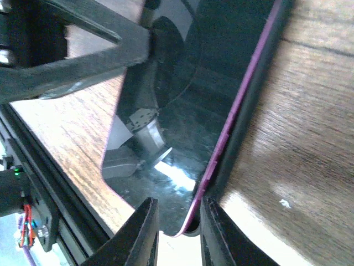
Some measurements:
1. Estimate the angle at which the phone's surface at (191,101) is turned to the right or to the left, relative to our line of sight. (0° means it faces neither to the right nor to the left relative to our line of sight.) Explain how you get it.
Normal (right, down, forward): x=-0.60, y=0.07, z=-0.79
Result: left by 34°
